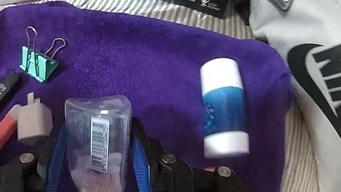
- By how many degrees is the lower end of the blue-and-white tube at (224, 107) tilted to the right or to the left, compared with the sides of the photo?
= 4 deg right
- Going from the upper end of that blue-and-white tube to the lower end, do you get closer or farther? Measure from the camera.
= closer
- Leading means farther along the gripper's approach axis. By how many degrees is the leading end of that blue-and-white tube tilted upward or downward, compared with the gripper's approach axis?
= 47 deg up
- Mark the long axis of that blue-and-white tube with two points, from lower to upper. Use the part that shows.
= (225, 157) and (218, 58)
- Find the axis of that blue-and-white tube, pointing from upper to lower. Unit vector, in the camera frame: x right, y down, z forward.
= [-0.01, 0.92, -0.40]
